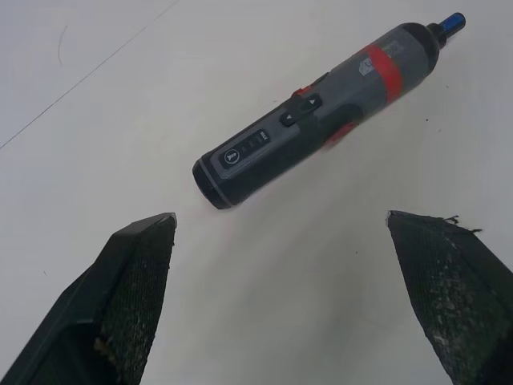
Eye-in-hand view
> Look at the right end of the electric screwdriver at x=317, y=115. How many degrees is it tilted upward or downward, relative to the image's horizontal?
34 deg upward
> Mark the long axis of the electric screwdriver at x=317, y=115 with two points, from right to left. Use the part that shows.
x=463, y=16 and x=202, y=193
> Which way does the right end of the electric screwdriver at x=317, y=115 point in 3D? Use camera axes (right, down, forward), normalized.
[0.83, -0.56, -0.02]
